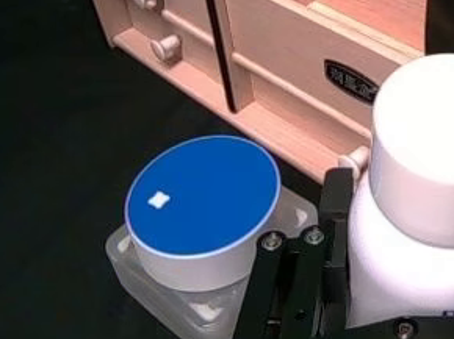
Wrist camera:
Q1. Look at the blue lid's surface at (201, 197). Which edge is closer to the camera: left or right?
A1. Right

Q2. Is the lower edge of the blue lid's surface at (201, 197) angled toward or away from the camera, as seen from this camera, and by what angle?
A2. Toward by 41 degrees

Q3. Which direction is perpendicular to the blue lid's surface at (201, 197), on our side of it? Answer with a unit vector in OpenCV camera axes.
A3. (-0.18, -0.67, -0.72)

